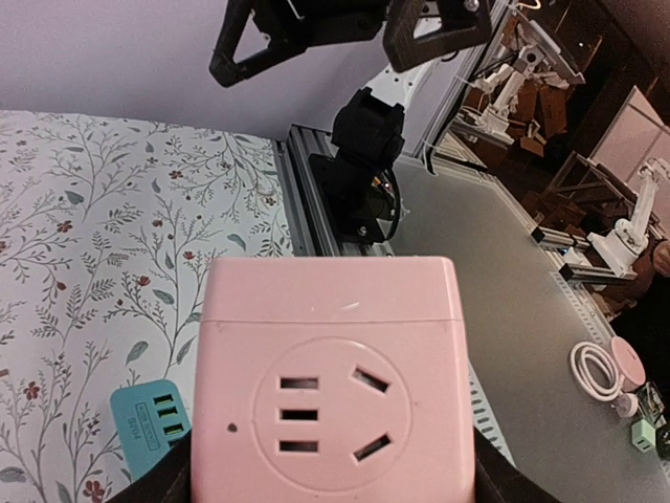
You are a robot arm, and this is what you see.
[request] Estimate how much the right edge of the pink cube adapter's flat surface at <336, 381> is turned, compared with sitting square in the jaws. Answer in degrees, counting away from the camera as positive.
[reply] 0
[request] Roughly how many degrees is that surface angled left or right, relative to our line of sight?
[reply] 1 deg right
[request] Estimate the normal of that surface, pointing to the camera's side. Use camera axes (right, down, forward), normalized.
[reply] [0.01, -0.45, -0.89]
